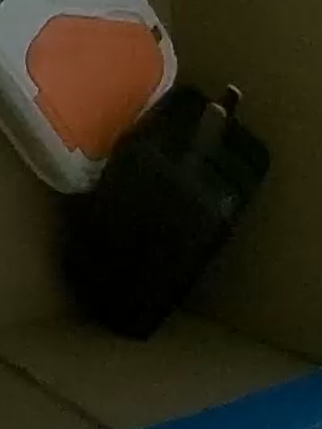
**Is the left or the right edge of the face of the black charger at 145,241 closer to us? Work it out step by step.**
Normal (right, down, forward): [-0.38, 0.36, -0.85]
Result: the right edge

